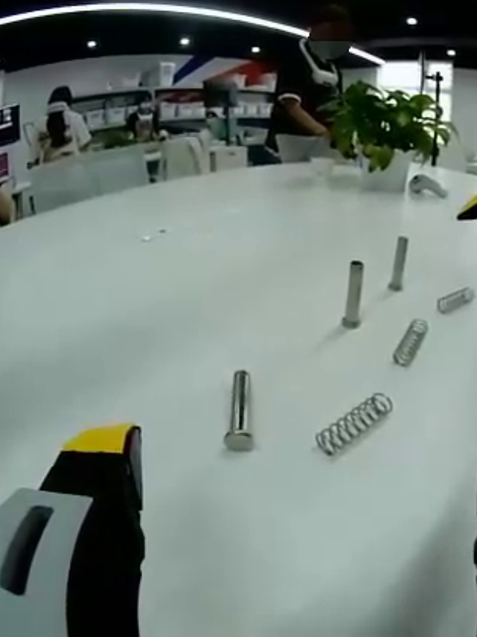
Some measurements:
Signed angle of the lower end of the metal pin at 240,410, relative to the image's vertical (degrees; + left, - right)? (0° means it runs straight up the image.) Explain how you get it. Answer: Ends: lower 238,450; upper 243,370
Result: 3
